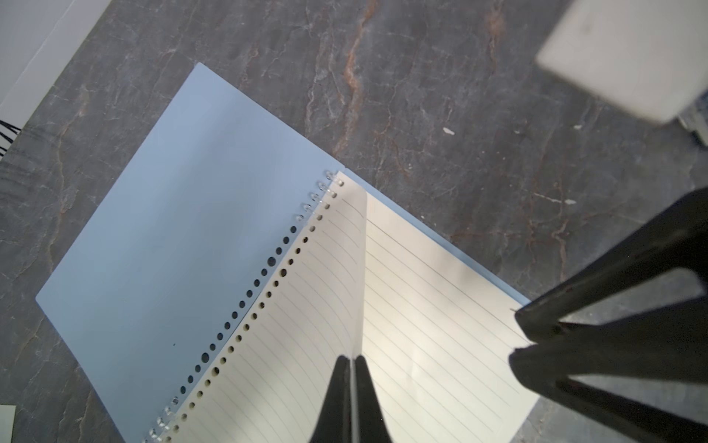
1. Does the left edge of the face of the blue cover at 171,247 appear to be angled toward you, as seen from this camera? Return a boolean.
false
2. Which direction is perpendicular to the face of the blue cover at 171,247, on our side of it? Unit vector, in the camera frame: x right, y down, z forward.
x=-0.18, y=-0.15, z=-0.97
